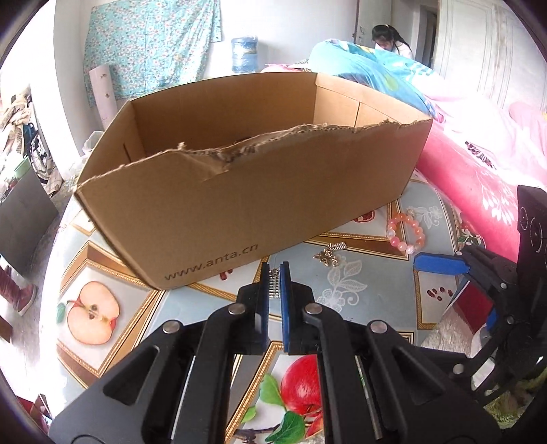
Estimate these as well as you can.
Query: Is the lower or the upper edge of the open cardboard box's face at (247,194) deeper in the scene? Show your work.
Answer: Normal (right, down, forward): x=0.44, y=0.69, z=-0.57
Result: the lower edge
